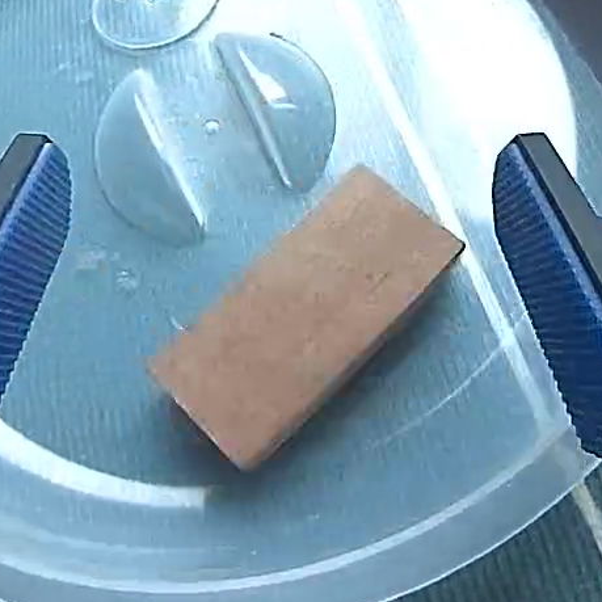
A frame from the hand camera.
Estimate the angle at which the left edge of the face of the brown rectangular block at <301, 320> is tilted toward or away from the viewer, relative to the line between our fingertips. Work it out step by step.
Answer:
Normal (right, down, forward): x=-0.17, y=-0.34, z=-0.92
Line between the fingertips: x=1.00, y=0.00, z=0.02
Result: Away from the viewer by 11 degrees.
